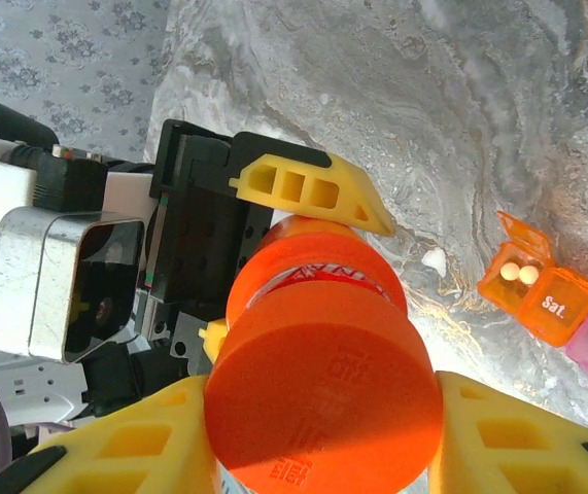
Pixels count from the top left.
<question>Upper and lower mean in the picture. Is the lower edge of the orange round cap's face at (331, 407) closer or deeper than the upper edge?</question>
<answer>deeper</answer>
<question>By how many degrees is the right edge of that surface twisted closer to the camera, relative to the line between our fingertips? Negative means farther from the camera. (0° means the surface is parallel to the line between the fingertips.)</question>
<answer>-1</answer>
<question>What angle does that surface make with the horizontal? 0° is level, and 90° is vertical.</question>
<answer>47 degrees</answer>
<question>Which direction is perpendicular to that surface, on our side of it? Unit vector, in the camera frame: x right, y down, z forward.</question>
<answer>[-0.04, 0.28, -0.96]</answer>
